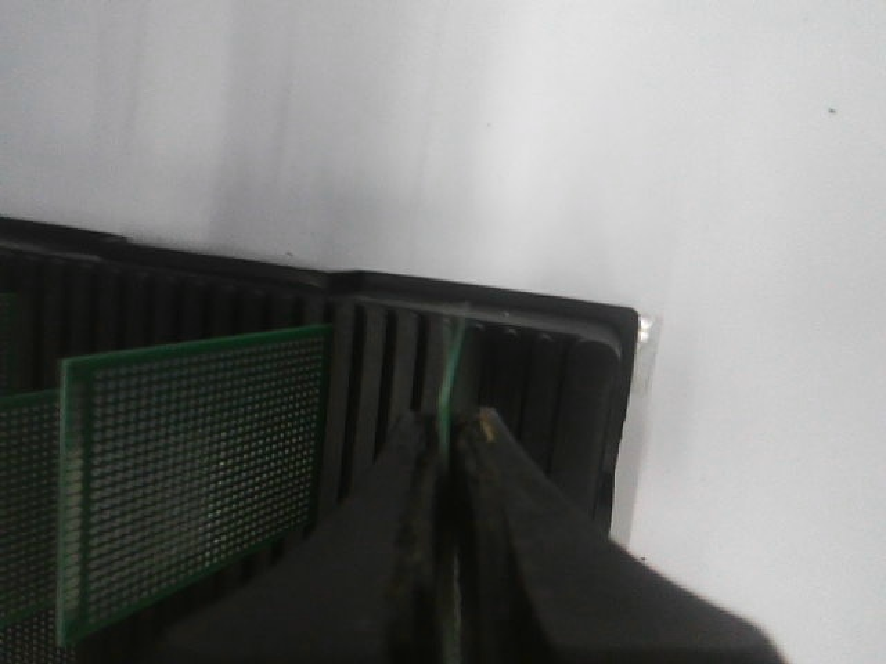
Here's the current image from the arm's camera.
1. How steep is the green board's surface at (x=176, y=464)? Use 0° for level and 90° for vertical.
72°.
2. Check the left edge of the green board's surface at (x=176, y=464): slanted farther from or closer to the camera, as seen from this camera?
Closer.
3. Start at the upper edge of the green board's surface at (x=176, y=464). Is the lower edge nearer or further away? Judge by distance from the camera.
Further away.
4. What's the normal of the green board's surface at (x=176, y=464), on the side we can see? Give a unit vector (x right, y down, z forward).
x=0.85, y=0.21, z=-0.49
